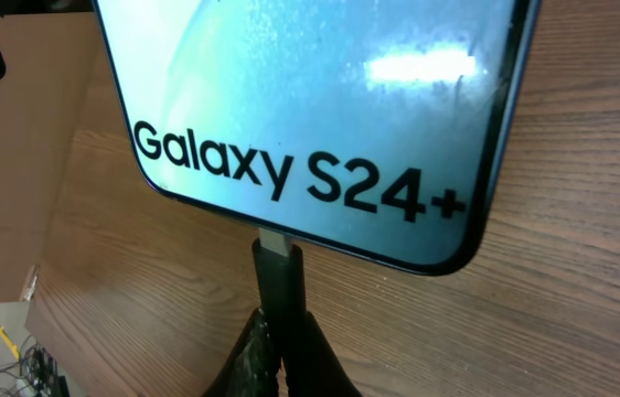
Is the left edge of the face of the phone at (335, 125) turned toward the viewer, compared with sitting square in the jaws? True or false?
False

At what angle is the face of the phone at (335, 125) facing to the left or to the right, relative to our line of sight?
21 deg left

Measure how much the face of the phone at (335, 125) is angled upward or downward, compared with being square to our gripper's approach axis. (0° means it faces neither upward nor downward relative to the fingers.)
2 deg down

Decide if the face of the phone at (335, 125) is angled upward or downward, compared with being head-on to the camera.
Down

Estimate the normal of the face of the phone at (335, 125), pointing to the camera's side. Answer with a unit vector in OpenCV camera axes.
x=-0.41, y=0.40, z=-0.82

